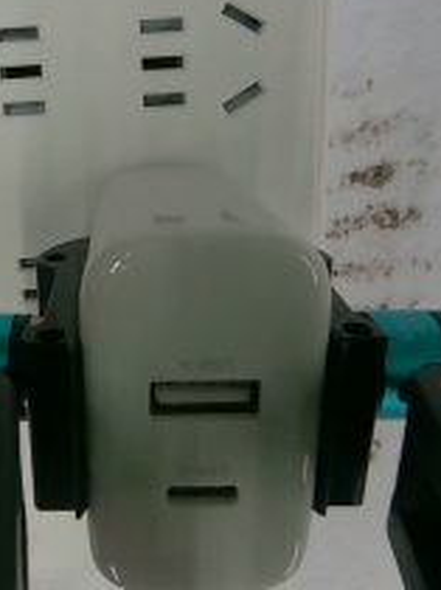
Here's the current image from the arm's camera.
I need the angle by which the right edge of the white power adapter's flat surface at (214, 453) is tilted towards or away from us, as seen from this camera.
away by 11°
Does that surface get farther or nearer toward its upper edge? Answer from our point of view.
nearer
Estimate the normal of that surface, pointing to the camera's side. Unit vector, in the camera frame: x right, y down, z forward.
[0.18, 0.32, -0.93]
